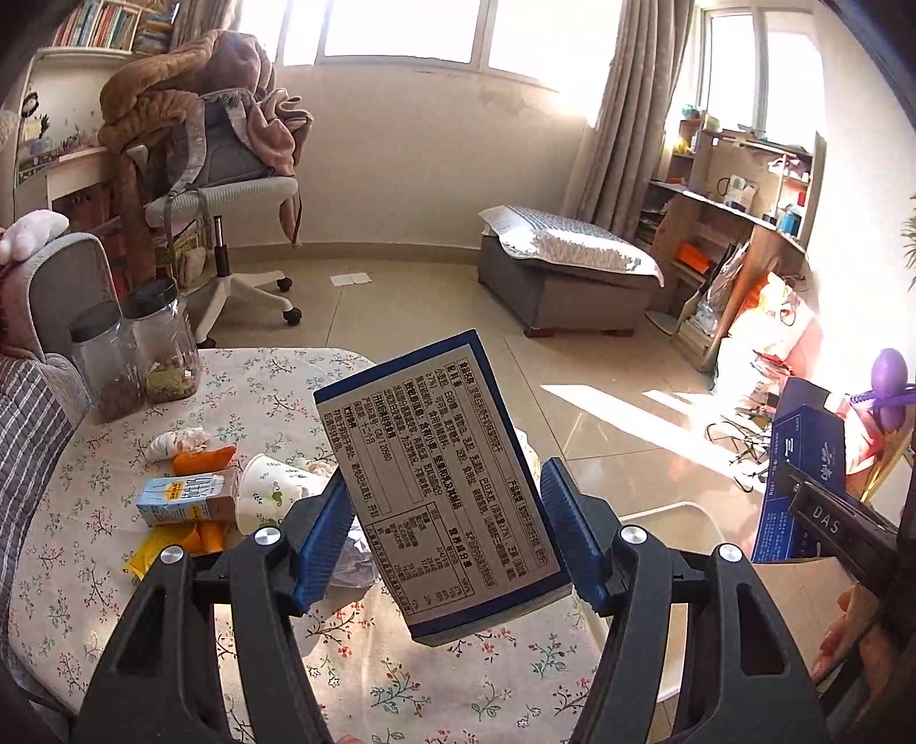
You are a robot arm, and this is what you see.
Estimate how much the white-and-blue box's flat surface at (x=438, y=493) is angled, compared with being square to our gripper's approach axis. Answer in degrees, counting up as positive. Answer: 29
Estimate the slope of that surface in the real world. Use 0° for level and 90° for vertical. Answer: 41°.
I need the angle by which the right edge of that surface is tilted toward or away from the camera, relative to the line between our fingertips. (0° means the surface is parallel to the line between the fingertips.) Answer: 1° toward.
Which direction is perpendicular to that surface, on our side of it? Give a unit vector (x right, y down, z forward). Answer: (0.01, -0.25, -0.97)
